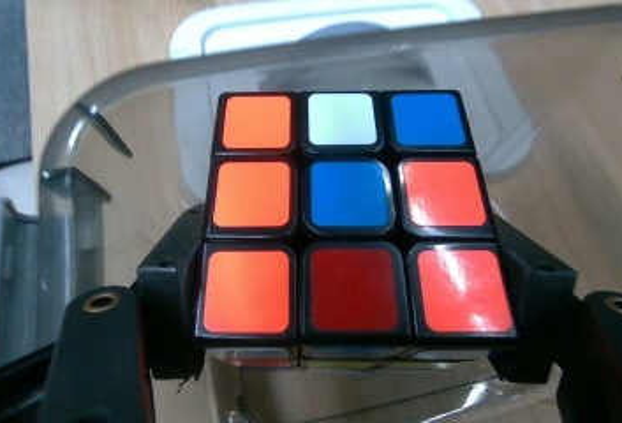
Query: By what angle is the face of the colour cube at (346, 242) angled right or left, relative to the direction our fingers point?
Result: left by 3°
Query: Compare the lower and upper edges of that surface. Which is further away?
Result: the upper edge
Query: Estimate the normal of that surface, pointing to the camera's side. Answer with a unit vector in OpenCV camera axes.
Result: (0.00, -0.43, -0.90)
